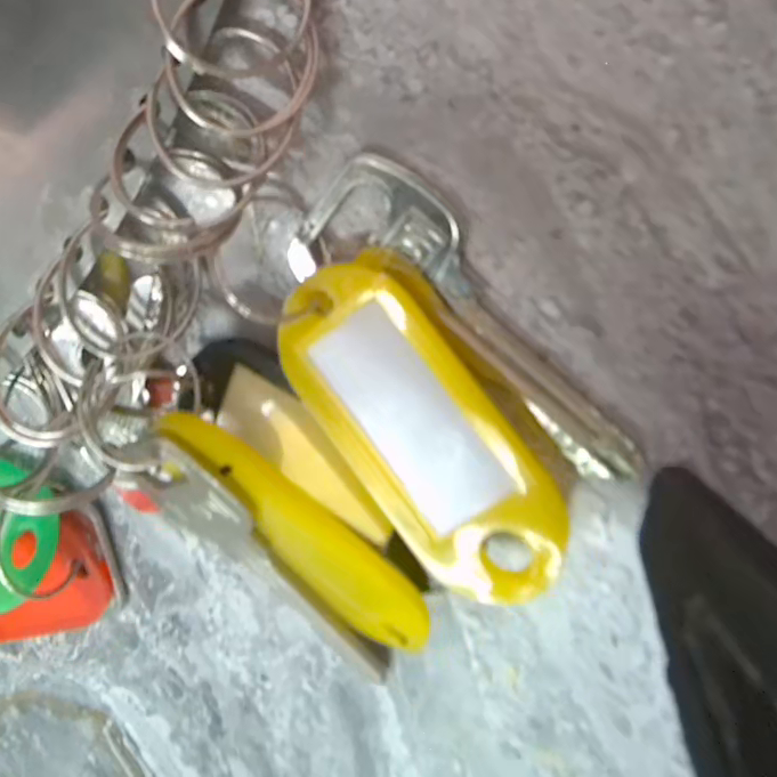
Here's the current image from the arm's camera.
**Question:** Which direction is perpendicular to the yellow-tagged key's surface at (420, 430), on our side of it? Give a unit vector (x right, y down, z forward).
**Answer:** x=-0.20, y=0.40, z=-0.89

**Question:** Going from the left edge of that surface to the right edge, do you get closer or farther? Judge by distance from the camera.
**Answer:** Closer

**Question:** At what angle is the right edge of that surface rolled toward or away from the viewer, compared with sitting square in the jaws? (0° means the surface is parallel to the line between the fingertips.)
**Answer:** Toward the viewer by 21 degrees

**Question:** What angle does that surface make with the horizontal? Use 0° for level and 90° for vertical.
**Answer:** 8 degrees

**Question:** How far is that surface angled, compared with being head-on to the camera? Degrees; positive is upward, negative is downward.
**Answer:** -27

